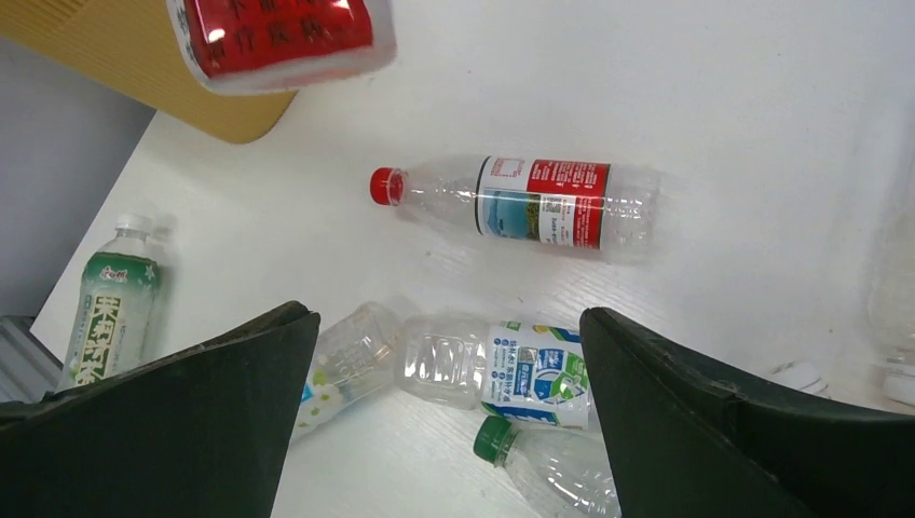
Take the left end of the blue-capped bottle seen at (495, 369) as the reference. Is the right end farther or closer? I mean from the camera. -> Closer.
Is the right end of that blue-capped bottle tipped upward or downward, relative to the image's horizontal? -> Downward.
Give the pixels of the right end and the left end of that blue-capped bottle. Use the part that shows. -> (604, 387) and (392, 351)
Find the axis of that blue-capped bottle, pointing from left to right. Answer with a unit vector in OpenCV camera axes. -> x=0.92, y=0.07, z=-0.38
